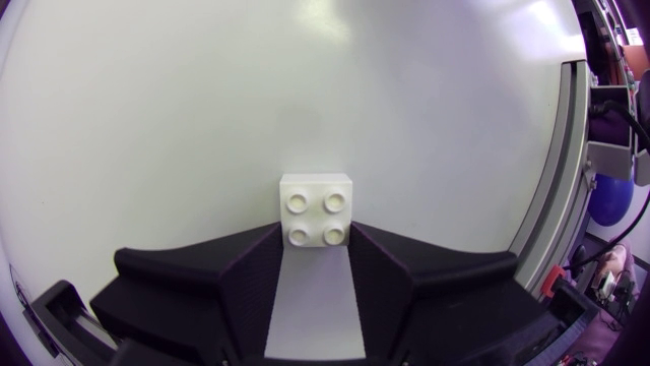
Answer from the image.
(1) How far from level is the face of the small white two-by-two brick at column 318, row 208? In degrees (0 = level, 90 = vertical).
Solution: 3°
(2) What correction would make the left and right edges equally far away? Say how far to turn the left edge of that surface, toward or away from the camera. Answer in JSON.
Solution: {"turn": "away", "degrees": 2}
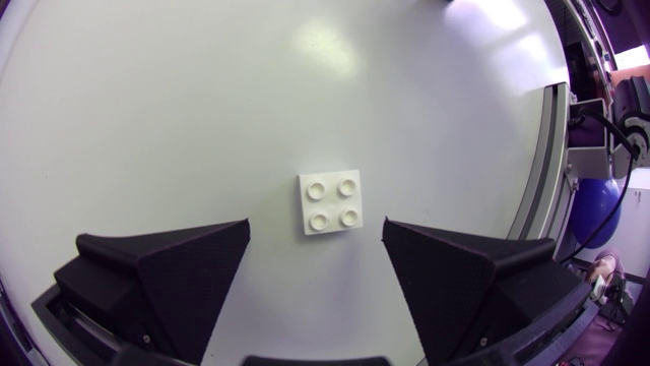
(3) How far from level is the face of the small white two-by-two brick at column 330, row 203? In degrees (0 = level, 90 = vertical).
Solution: 8°
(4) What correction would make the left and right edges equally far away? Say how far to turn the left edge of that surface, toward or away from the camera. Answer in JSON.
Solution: {"turn": "away", "degrees": 5}
